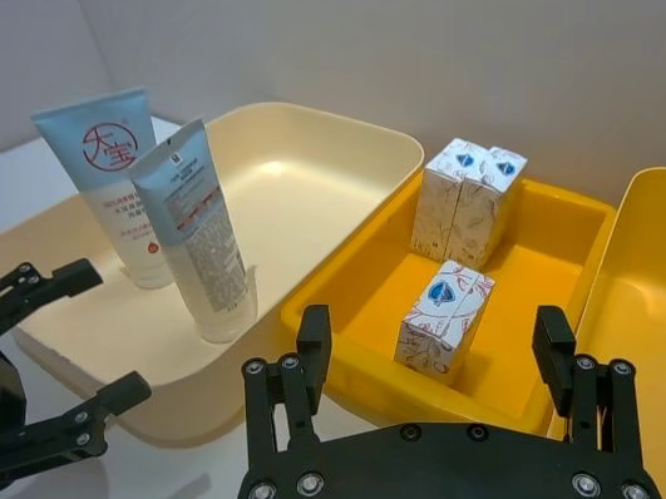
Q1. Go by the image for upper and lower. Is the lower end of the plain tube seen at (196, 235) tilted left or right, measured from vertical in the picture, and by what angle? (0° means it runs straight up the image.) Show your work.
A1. Ends: lower (234, 339); upper (157, 128)
Result: right by 20 degrees

